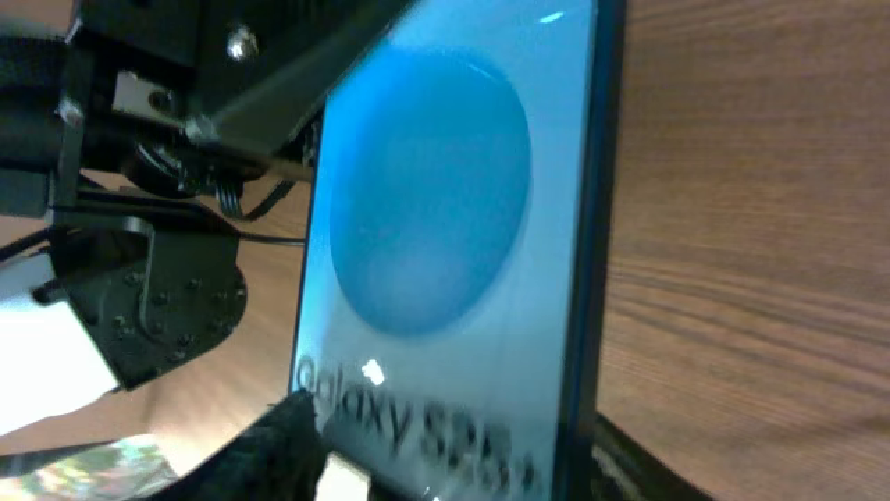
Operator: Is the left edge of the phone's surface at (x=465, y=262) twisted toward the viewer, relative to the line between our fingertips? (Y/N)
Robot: N
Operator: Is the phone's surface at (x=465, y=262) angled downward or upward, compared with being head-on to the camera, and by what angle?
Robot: 9 deg up
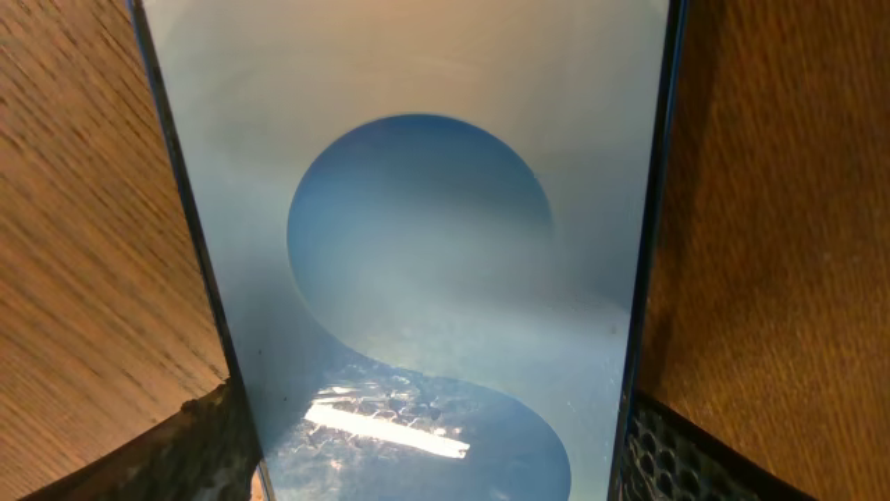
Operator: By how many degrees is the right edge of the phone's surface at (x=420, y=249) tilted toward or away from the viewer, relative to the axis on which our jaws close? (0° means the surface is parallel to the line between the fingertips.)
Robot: 1 deg toward
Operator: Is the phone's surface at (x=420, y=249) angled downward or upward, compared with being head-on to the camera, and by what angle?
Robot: 21 deg down
